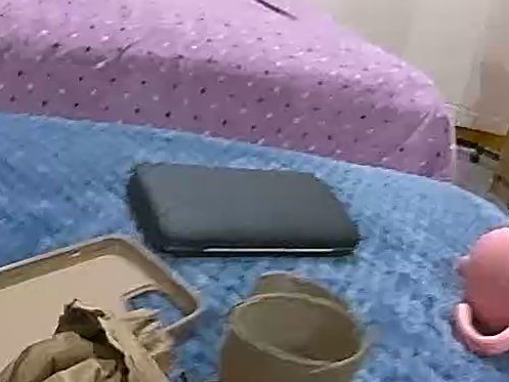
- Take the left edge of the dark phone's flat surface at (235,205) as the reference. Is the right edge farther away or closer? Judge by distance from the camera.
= farther away
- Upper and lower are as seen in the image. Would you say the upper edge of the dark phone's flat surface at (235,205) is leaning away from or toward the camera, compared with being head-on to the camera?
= away
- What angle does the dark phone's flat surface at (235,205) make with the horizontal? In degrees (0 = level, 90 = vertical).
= 9 degrees
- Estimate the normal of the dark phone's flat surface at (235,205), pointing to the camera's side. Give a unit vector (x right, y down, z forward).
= [0.32, -0.80, -0.51]
